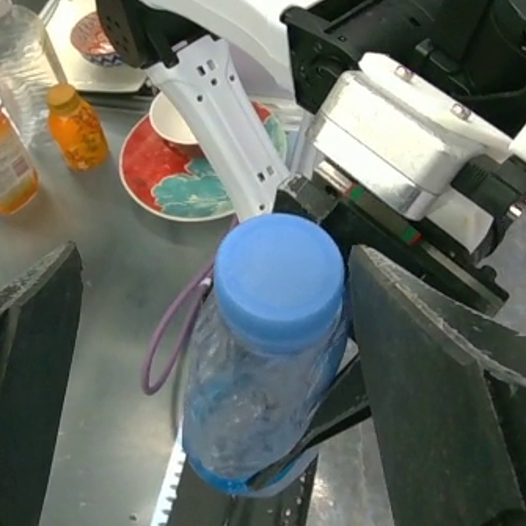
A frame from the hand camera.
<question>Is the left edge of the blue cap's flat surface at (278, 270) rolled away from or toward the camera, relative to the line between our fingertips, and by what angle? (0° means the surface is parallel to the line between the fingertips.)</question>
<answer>Away by 2°.</answer>
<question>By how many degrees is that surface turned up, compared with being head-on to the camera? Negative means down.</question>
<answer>25</answer>
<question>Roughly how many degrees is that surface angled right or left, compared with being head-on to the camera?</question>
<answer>Right by 2°.</answer>
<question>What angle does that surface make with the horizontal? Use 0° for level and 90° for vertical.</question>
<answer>7°.</answer>
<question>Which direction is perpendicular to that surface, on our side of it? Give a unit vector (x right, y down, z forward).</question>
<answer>x=0.01, y=-0.43, z=-0.90</answer>
